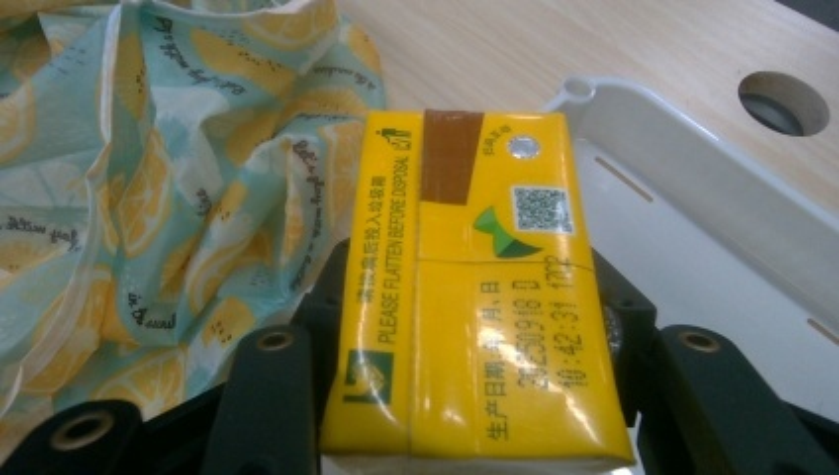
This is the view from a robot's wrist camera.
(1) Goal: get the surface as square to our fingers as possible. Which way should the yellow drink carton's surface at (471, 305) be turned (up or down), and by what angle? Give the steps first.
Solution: Normal (right, down, forward): x=-0.06, y=-0.46, z=-0.89
Fingers: x=-0.01, y=-0.31, z=0.95
Result: Turn it 45° down.
